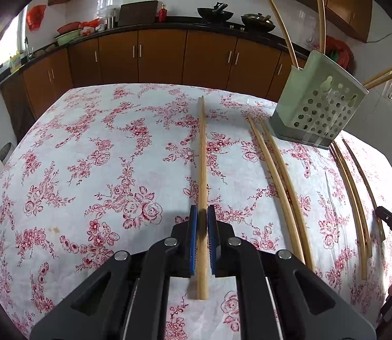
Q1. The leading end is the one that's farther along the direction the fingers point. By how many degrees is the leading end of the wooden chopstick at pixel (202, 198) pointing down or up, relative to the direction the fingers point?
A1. up by 37 degrees

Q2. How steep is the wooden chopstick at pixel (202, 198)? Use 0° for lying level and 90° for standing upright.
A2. 0 degrees

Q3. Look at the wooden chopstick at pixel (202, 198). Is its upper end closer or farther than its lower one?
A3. farther

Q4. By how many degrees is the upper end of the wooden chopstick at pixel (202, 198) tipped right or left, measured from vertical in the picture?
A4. 0 degrees

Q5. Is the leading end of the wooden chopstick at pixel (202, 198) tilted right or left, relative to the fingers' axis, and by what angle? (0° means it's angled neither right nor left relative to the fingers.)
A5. 0 degrees

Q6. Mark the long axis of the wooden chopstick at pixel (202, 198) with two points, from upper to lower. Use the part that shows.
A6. (202, 96) and (202, 299)

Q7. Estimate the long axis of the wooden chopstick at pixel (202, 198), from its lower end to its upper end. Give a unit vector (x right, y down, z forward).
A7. [0.03, -0.79, 0.62]

